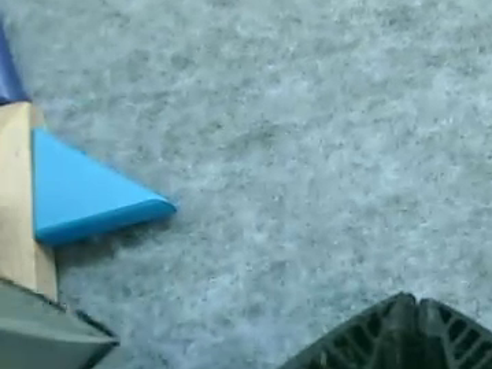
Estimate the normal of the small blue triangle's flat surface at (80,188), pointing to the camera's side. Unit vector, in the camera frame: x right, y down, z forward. [-0.33, -0.41, -0.85]
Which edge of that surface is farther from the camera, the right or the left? The left edge
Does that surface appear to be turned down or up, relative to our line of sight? Up
